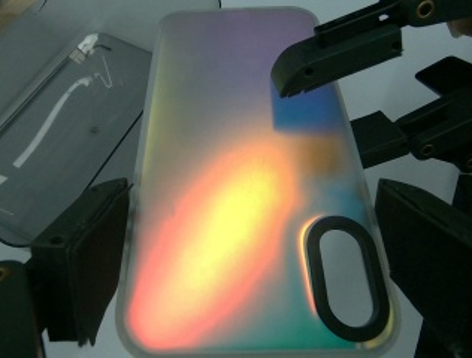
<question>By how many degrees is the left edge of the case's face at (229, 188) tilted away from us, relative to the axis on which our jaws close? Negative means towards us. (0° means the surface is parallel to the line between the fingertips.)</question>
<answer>1</answer>
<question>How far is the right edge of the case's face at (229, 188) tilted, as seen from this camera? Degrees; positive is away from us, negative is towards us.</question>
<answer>1</answer>
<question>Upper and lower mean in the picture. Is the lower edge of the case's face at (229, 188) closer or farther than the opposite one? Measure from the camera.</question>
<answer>Closer.</answer>
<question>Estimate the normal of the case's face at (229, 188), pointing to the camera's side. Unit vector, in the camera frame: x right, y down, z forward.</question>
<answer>(0.03, -0.50, -0.86)</answer>
